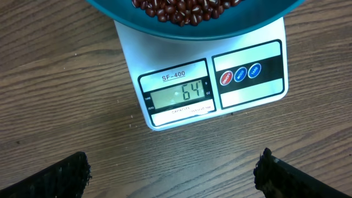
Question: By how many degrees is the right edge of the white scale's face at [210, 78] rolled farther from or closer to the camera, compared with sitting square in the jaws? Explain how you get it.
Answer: Normal (right, down, forward): x=0.05, y=0.29, z=-0.96
Line between the fingertips: x=1.00, y=0.01, z=0.00
Result: 3 degrees farther from the camera.

